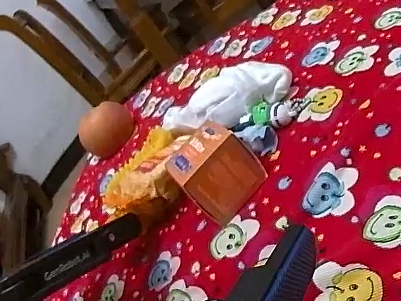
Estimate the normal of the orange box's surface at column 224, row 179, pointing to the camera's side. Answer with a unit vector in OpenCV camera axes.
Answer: x=0.33, y=0.25, z=-0.91
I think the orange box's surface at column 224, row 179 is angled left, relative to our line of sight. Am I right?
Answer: No
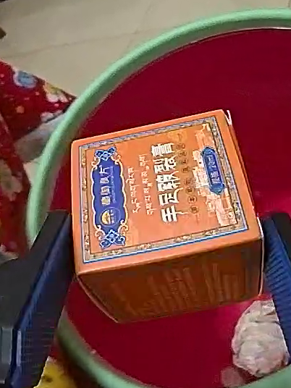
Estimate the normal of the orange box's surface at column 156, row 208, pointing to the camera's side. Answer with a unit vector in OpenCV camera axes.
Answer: x=-0.21, y=-0.52, z=-0.83
